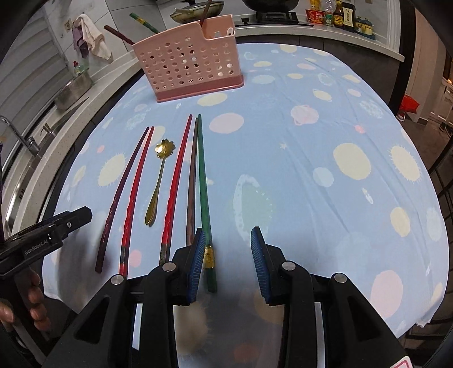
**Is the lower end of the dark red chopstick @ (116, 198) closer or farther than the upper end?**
Closer

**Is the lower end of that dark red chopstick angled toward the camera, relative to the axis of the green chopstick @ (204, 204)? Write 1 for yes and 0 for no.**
0

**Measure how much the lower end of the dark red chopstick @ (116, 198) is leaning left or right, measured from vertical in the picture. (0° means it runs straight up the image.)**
Left by 19 degrees

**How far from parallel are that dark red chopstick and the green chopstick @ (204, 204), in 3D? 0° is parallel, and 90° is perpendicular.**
12 degrees

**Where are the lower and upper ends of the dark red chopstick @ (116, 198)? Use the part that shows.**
(98, 272) and (148, 127)

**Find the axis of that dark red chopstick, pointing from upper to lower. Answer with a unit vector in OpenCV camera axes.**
x=-0.07, y=0.84, z=-0.53

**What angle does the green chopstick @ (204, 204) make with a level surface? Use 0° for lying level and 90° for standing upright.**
0 degrees

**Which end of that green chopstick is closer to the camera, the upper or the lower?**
Lower

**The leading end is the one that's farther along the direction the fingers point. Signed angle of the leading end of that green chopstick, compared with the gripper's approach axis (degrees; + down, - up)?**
-43

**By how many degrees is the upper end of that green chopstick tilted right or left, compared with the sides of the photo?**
Left by 5 degrees

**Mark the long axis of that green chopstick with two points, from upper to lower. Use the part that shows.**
(199, 114) and (214, 292)

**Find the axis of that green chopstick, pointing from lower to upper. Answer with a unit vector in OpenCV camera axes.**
x=-0.13, y=-0.82, z=0.56

